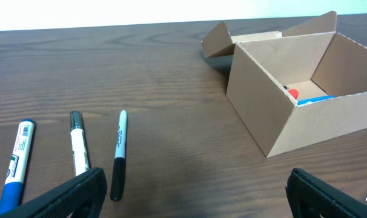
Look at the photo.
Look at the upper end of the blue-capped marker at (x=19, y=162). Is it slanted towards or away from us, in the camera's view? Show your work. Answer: Ends: upper (x=27, y=118); lower (x=9, y=212)
Axis, lower to upper (right, down, forward): (-0.37, -0.68, 0.64)
Result: away from us
